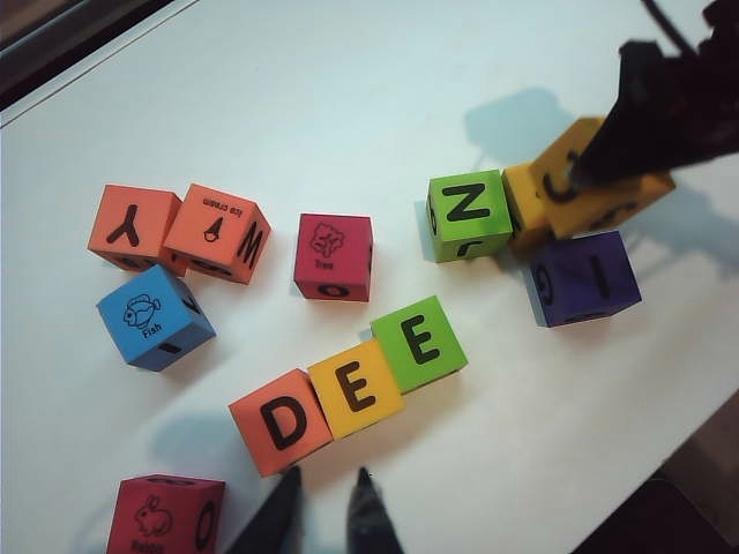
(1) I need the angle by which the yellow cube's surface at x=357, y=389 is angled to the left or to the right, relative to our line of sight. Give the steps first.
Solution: Normal (right, down, forward): x=-0.04, y=-0.28, z=-0.96
Result: 3° left.
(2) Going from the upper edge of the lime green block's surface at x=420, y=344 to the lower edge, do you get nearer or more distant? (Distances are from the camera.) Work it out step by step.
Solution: Normal (right, down, forward): x=-0.03, y=-0.27, z=-0.96
Result: Nearer.
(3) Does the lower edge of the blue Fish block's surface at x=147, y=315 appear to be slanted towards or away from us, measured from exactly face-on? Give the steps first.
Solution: Normal (right, down, forward): x=-0.05, y=-0.27, z=-0.96
Result: Towards.
